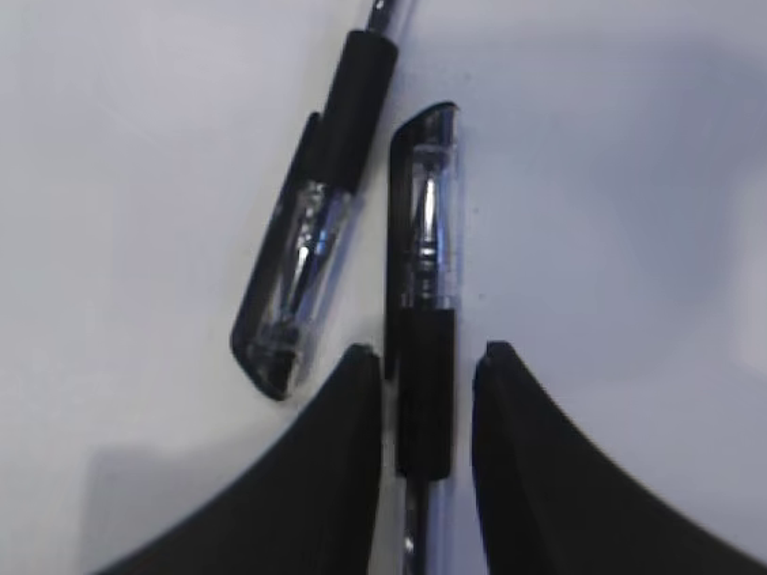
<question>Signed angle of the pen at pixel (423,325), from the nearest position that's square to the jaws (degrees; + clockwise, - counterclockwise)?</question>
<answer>1</answer>
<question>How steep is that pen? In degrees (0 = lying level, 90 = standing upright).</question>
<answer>1 degree</answer>
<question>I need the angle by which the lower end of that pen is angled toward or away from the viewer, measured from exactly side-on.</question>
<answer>3 degrees away from the viewer</answer>
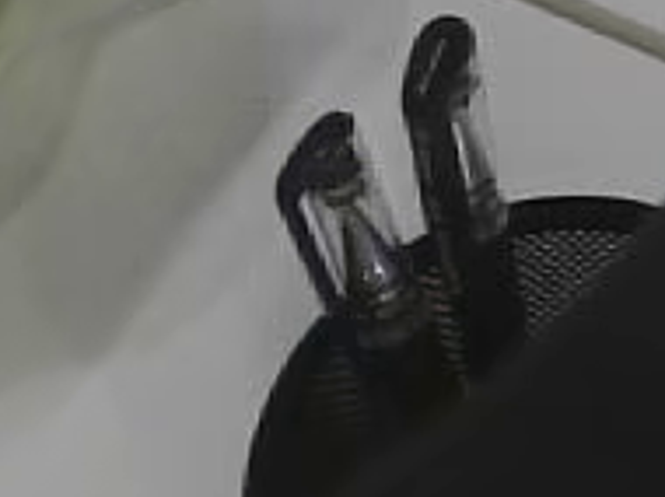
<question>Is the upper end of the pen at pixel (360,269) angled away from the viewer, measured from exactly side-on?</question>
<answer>no</answer>
